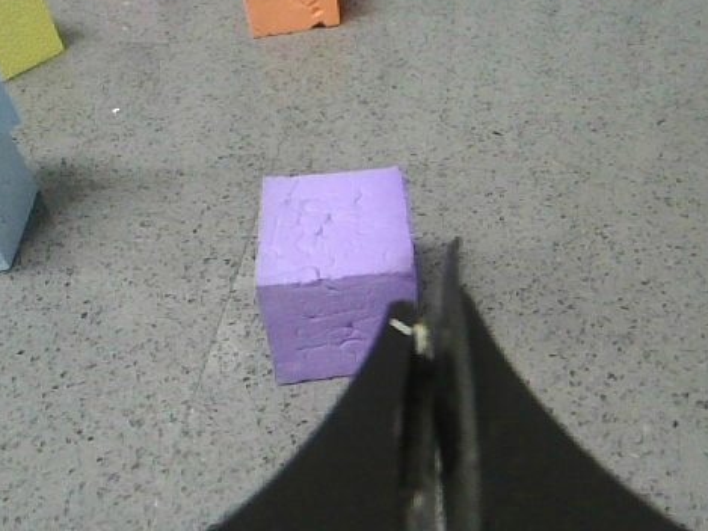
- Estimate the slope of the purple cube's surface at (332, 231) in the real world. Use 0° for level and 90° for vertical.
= 1 degree
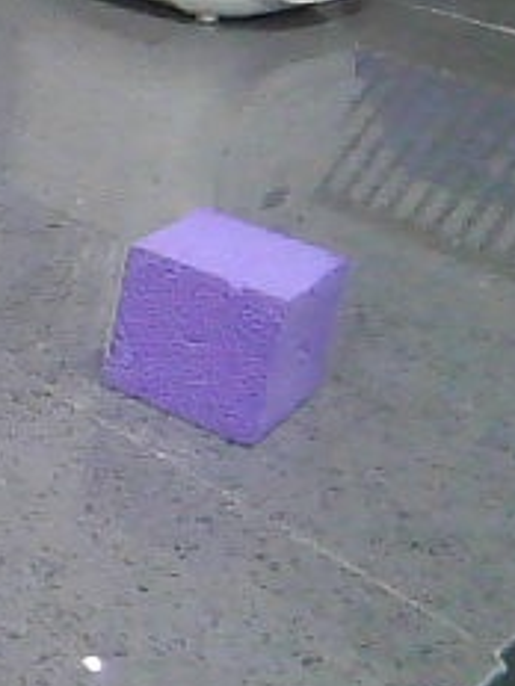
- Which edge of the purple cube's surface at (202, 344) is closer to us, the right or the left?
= the right edge
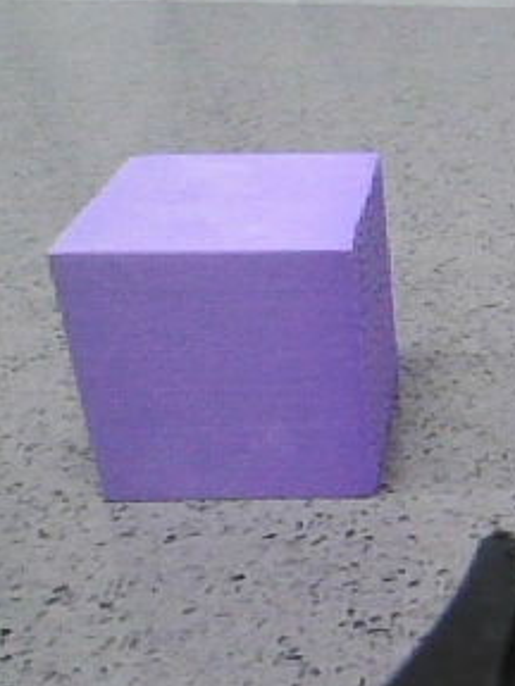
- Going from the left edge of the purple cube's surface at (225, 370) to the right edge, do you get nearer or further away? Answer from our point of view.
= nearer
